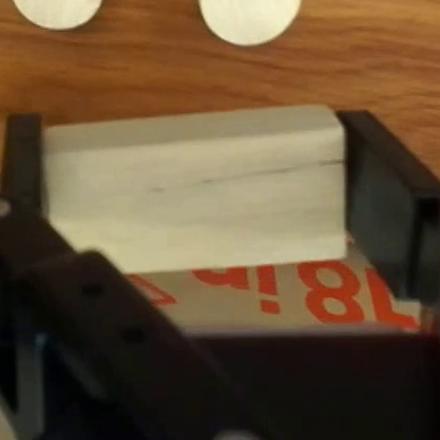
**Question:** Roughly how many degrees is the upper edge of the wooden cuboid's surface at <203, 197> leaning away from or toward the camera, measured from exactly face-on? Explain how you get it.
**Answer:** Normal (right, down, forward): x=0.17, y=0.45, z=-0.88
Result: toward by 26 degrees

